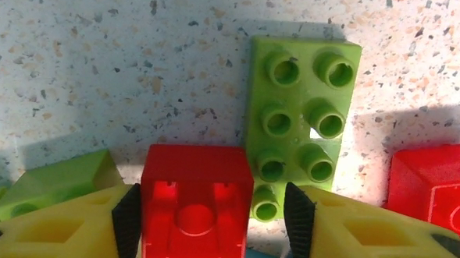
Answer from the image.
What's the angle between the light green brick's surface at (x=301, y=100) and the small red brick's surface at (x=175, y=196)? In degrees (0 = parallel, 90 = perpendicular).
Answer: 6°
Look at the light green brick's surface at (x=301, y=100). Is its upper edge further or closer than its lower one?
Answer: Closer
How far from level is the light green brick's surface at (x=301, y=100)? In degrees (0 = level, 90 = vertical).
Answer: 3°
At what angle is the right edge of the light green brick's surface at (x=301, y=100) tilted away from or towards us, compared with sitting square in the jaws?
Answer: 1° away from us
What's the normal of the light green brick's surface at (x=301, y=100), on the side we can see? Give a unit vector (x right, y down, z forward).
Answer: [0.06, 0.45, -0.89]
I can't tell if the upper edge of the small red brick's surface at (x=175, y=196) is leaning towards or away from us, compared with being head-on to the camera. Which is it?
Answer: Towards us
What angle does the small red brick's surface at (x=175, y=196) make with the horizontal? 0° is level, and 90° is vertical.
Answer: 6°
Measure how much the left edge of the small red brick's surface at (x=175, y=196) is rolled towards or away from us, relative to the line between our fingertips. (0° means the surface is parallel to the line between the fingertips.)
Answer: 2° towards us
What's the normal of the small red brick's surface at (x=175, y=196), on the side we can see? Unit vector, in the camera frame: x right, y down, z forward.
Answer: [0.08, 0.36, -0.93]
